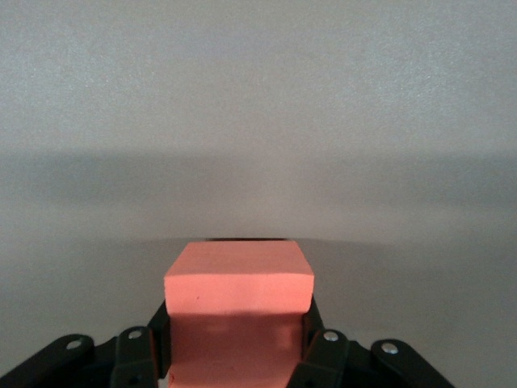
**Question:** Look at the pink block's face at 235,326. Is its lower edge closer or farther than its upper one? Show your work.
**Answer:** Normal (right, down, forward): (0.05, 0.15, -0.99)
Result: Farther

